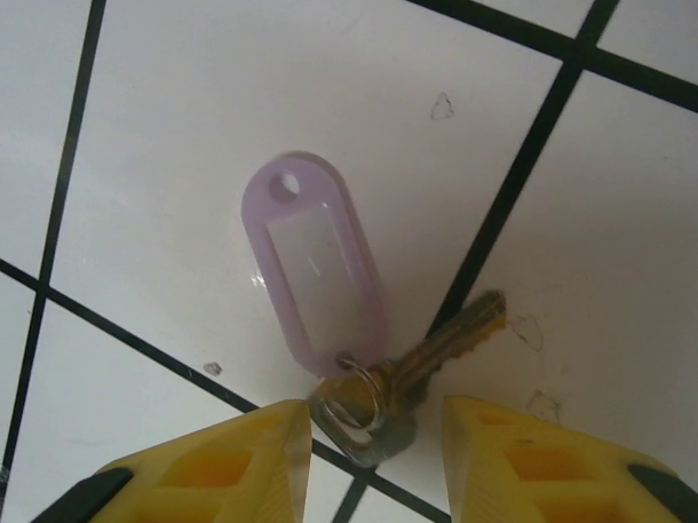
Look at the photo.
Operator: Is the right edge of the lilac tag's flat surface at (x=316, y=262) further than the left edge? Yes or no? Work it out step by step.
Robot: Normal (right, down, forward): [-0.30, 0.22, -0.93]
Result: No.
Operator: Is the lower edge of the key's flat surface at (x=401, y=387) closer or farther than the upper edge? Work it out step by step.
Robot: Normal (right, down, forward): [-0.25, 0.24, -0.94]
Result: Farther.
